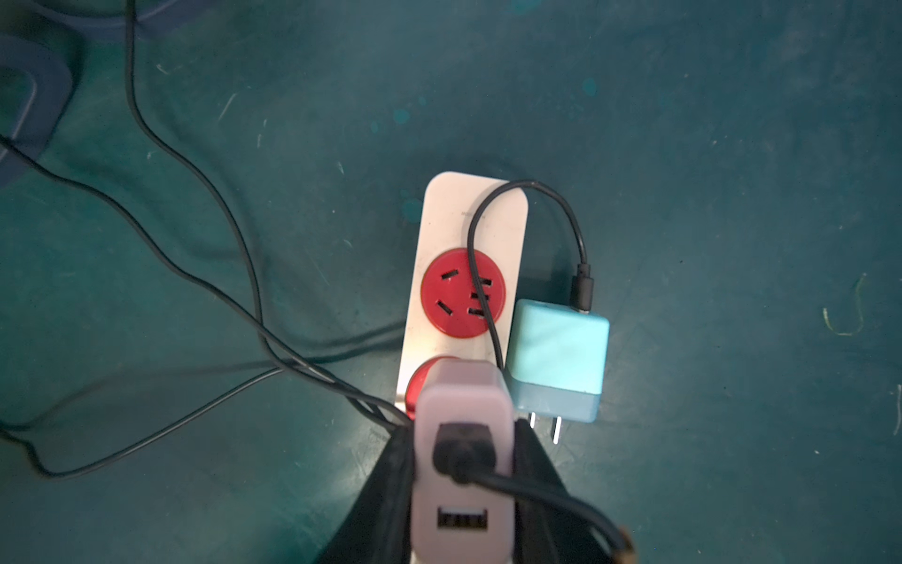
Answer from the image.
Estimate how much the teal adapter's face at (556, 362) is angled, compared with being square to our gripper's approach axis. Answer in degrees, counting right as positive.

-1

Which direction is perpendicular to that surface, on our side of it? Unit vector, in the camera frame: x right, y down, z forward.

(-0.02, 0.01, -1.00)

